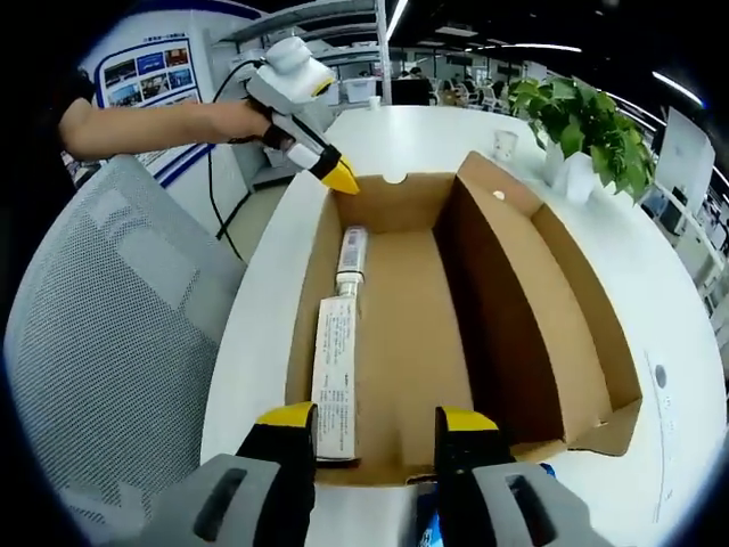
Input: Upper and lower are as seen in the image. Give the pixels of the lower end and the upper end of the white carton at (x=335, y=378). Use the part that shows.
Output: (x=336, y=460) and (x=337, y=296)
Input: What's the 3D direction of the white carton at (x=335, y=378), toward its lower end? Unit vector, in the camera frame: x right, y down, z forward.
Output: x=0.03, y=0.74, z=-0.67
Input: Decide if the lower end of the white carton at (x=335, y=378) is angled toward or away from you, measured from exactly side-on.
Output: toward me
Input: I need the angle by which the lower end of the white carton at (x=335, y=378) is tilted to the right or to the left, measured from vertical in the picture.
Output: 0°
